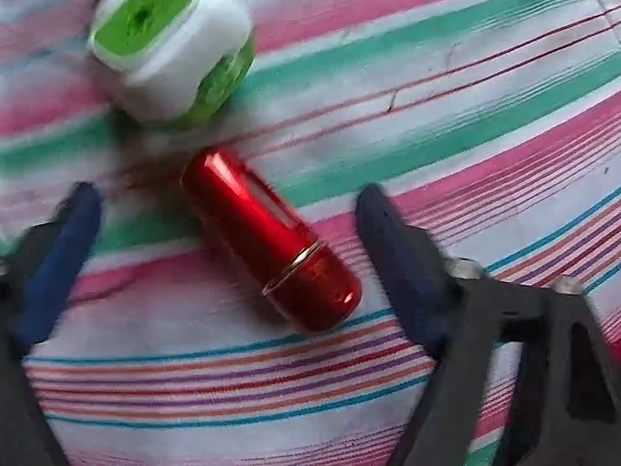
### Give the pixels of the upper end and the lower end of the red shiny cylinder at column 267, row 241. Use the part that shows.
column 198, row 154 and column 339, row 325

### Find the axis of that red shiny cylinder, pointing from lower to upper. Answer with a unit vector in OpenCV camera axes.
[-0.65, -0.76, 0.06]

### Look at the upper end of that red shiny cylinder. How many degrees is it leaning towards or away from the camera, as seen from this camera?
7 deg away from the camera

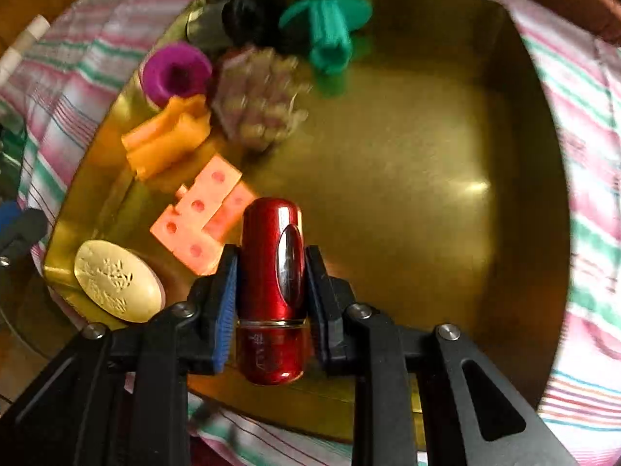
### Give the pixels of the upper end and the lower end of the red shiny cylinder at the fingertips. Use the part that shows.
column 271, row 198 and column 269, row 384

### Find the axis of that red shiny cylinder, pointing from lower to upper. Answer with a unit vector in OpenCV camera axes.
[-0.03, -0.97, 0.24]

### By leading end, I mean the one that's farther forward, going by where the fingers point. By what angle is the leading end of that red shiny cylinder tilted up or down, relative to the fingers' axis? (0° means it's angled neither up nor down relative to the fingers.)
50 deg up

